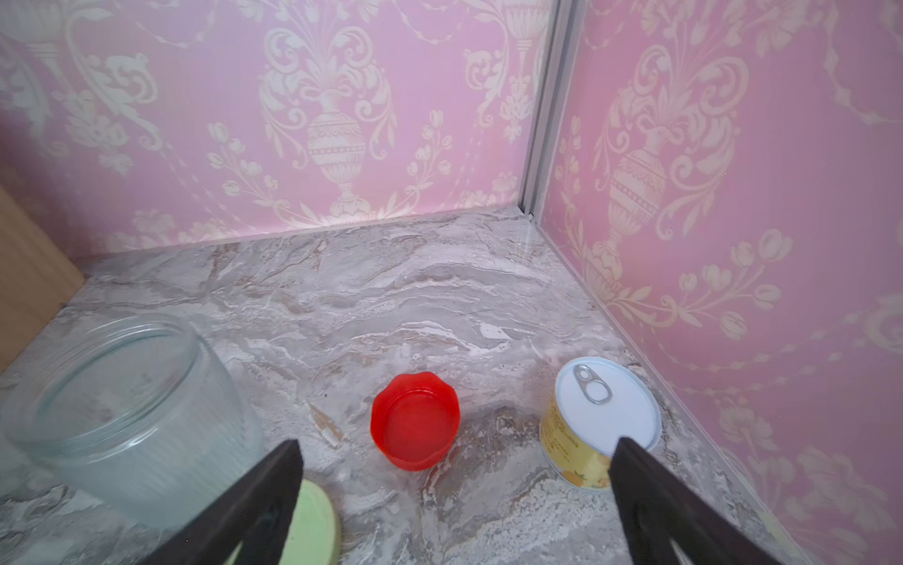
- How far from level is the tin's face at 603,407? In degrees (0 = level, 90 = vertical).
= 1 degree
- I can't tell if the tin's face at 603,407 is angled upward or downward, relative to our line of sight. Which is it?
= up
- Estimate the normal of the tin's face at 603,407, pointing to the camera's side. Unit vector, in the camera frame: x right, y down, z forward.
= x=0.00, y=-0.75, z=-0.67
